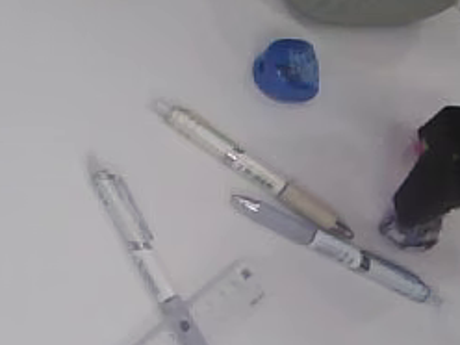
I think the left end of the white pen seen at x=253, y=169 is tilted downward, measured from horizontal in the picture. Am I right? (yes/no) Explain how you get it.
Ends: left x=156, y=102; right x=353, y=236
Result: No
